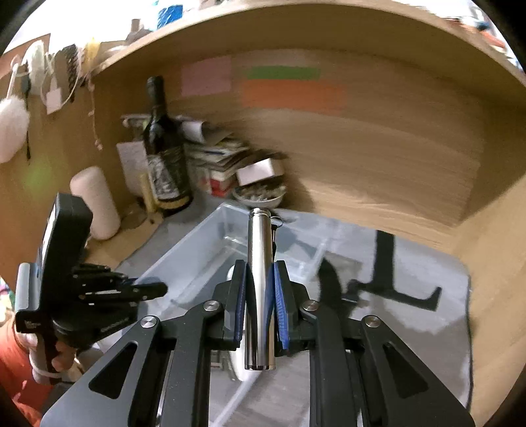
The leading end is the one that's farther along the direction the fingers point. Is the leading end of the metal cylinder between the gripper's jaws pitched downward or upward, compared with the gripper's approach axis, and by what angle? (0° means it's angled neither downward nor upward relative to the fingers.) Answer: 41 deg upward
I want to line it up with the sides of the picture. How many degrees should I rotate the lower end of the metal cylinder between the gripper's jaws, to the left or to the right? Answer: Turn it 1 deg to the right
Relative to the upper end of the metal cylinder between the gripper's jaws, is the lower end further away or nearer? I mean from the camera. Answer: Nearer
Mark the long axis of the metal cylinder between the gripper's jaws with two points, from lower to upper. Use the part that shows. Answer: column 259, row 370 and column 261, row 208
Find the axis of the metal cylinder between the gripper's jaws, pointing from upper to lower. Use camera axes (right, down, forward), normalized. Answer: (-0.01, 0.82, -0.58)
